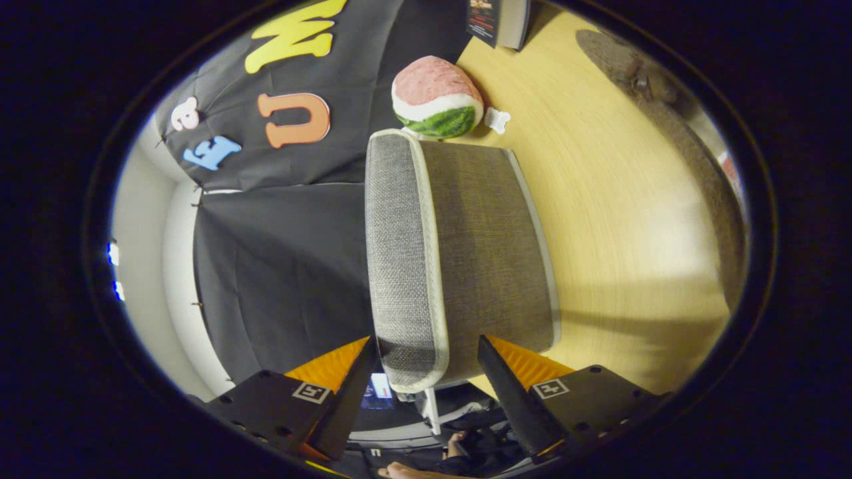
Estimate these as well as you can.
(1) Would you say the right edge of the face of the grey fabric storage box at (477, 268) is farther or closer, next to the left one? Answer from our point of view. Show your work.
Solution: Normal (right, down, forward): x=0.33, y=-0.30, z=-0.90
Result: Farther.
